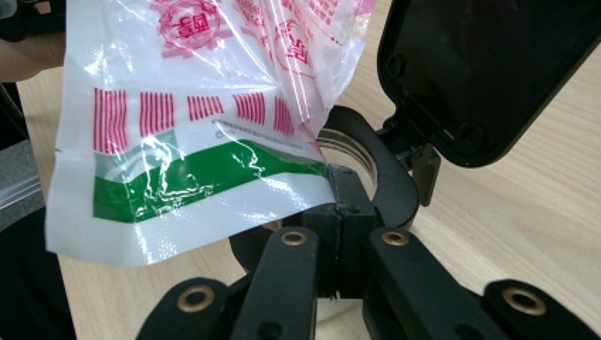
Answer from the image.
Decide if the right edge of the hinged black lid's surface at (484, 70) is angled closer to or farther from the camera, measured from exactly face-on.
closer

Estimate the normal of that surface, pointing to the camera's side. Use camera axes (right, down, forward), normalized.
(-0.94, 0.18, -0.28)

